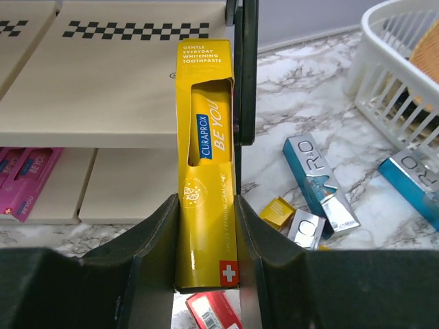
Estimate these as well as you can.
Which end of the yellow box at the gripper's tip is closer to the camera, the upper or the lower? The lower end.
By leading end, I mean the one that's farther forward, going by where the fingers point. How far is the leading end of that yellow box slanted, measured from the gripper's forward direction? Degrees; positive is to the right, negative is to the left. -2
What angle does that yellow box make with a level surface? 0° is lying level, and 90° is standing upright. 5°.
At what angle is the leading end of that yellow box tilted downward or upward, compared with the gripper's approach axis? Upward by 13°.
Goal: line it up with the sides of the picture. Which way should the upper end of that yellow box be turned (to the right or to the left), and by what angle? 0°.
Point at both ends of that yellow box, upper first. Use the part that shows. (205,39) and (206,289)
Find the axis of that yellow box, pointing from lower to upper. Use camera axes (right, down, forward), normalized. [-0.03, -0.89, 0.46]
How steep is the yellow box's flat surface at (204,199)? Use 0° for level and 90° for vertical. 7°.
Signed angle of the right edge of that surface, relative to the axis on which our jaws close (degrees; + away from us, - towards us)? 2
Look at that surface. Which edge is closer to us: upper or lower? The lower edge.
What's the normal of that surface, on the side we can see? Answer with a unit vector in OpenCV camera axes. [0.02, -0.44, -0.90]
